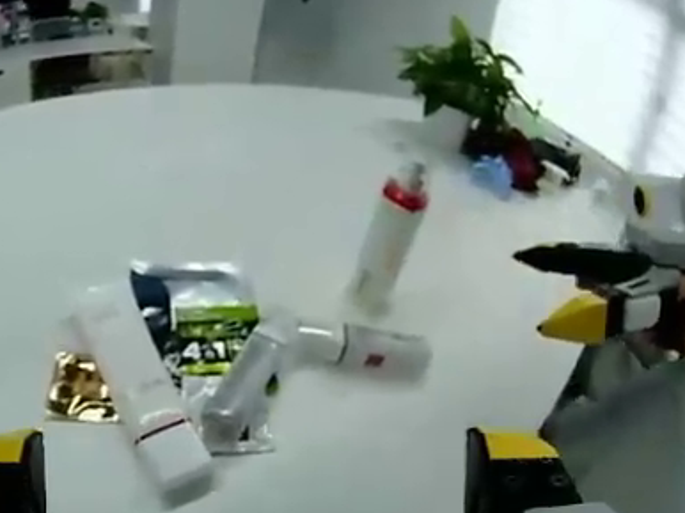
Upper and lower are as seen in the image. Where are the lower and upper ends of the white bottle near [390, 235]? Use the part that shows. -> [359, 307] and [417, 161]
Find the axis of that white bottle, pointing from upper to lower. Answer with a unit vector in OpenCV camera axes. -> x=-0.30, y=0.82, z=0.49
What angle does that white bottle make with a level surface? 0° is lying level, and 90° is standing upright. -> 86 degrees
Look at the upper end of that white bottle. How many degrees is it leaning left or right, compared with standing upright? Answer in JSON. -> {"direction": "none", "degrees": 0}
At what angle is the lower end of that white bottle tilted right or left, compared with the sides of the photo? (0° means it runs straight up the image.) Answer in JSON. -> {"direction": "left", "degrees": 22}
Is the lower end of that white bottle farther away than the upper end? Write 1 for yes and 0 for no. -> 1
